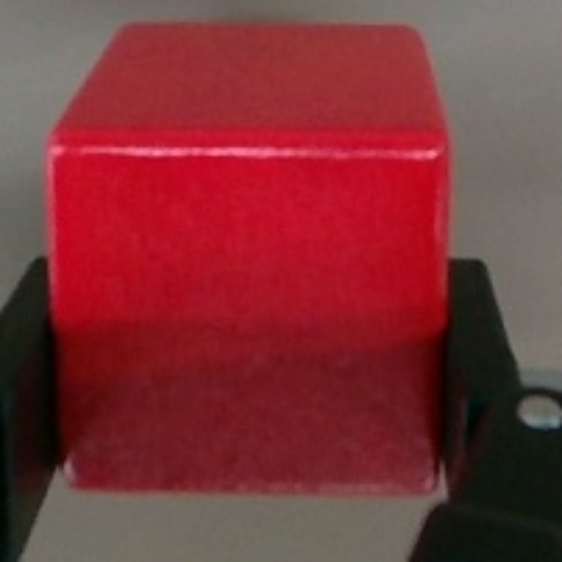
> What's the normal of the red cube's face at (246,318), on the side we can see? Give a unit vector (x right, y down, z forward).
(-0.05, 0.46, -0.89)
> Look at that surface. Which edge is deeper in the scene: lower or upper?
lower
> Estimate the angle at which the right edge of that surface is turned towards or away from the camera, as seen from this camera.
towards by 5 degrees
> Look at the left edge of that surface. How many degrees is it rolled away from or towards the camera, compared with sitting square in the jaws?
away by 1 degree
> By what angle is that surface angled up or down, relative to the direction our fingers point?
down by 3 degrees
